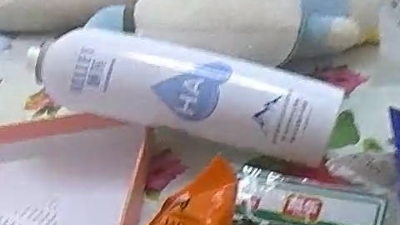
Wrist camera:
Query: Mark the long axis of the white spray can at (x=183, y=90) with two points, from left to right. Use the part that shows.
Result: (x=35, y=55) and (x=331, y=134)
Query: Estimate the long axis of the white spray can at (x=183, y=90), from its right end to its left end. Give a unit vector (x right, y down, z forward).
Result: (-0.94, -0.30, 0.16)
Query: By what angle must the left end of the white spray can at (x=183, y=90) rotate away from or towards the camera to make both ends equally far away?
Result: Turn it towards the camera by 12°.
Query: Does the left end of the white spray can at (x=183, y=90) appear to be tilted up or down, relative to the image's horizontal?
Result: Up.
